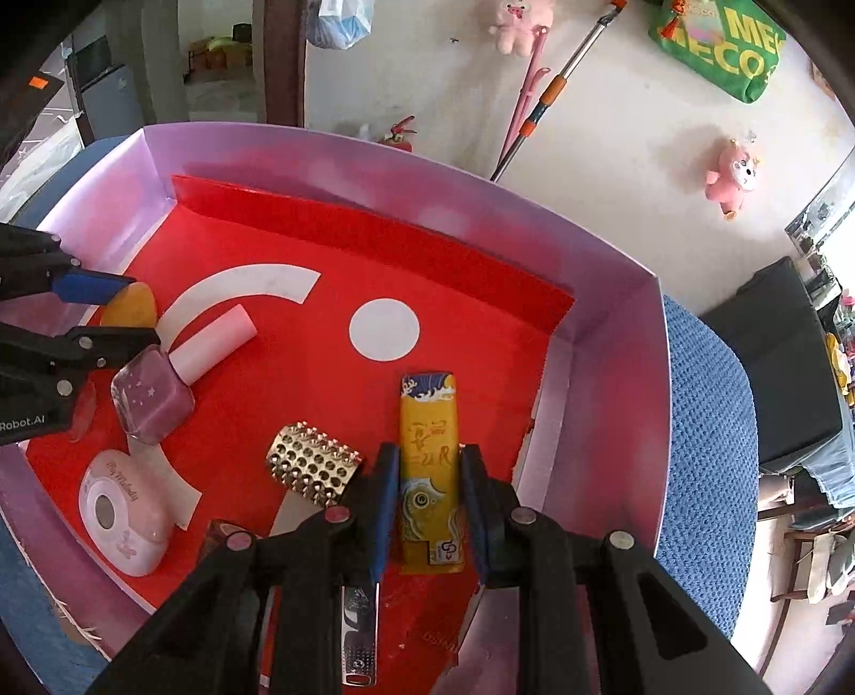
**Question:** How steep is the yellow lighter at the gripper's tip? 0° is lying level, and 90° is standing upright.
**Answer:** 2°

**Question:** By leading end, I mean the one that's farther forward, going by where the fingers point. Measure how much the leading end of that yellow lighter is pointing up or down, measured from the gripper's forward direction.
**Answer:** up by 50°

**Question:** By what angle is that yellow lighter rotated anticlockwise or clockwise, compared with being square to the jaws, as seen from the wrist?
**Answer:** anticlockwise by 2°

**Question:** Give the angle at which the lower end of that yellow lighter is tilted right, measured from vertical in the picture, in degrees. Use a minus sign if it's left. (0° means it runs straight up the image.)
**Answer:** 2

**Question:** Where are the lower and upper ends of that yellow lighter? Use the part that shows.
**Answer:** (432, 574) and (425, 373)

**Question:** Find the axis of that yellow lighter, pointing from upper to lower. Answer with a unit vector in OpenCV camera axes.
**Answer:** (0.03, 0.88, -0.48)

